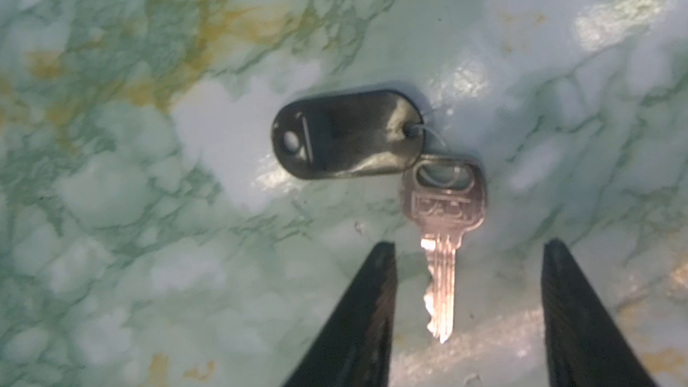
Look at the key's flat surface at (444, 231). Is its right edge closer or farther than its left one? Closer.
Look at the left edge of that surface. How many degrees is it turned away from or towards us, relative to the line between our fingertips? 11° away.
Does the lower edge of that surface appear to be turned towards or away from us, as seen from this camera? Away.
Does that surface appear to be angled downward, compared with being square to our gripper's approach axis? Nope.
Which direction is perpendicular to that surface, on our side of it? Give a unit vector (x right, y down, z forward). x=-0.43, y=0.44, z=-0.79
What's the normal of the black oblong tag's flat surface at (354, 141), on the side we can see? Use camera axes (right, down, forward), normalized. x=-0.42, y=0.52, z=-0.74
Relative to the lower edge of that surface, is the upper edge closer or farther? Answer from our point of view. Closer.
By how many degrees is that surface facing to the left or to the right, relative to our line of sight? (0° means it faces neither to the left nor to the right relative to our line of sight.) 27° left.
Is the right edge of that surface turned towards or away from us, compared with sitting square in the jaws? Towards.
